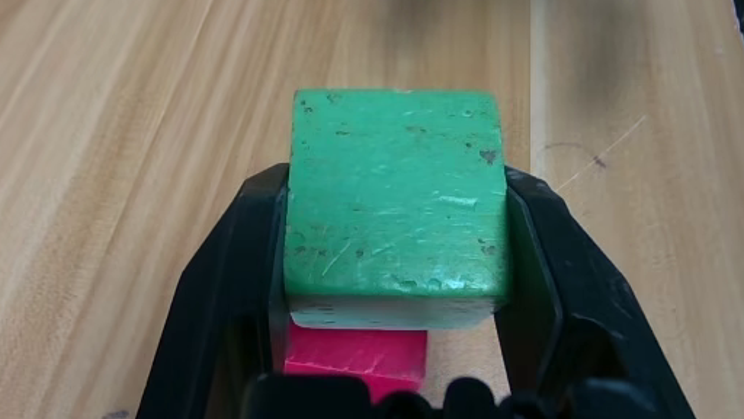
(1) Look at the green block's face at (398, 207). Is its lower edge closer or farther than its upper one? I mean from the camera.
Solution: closer
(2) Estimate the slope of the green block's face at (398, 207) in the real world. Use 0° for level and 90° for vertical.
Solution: 5°
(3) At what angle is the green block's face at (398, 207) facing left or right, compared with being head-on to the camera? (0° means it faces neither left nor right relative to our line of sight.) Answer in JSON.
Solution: {"direction": "right", "degrees": 6}
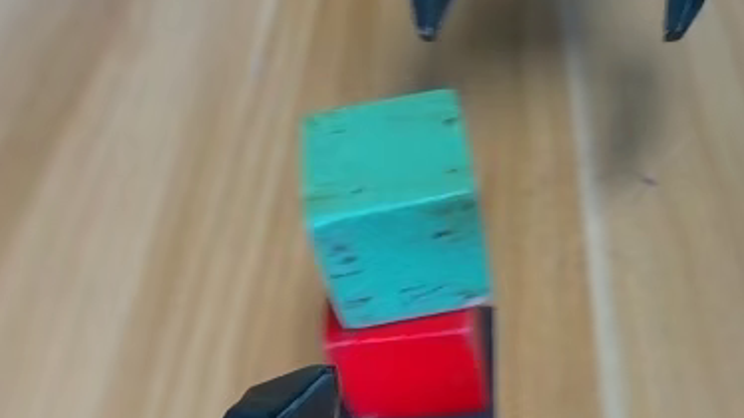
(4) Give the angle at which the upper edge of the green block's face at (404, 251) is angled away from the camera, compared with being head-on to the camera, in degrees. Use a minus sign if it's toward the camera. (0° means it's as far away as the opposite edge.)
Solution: -45
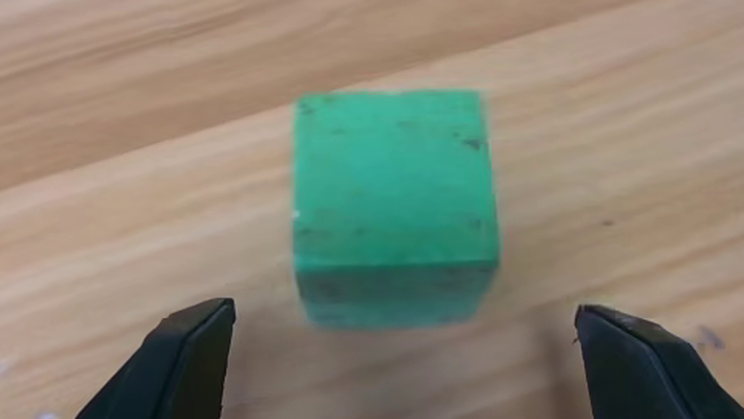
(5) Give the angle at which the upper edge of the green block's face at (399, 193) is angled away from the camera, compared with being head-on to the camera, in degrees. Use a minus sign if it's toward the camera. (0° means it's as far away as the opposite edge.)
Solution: 28
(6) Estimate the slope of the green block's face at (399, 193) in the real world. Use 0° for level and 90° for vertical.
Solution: 2°
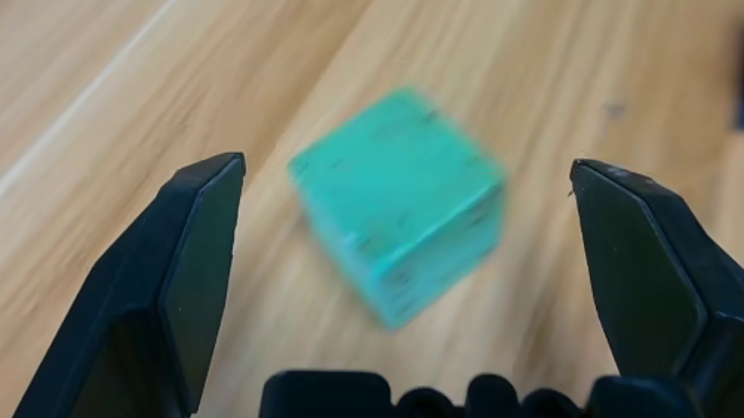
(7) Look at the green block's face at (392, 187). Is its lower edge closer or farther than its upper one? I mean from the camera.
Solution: closer
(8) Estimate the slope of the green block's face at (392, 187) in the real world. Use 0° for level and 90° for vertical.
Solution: 2°
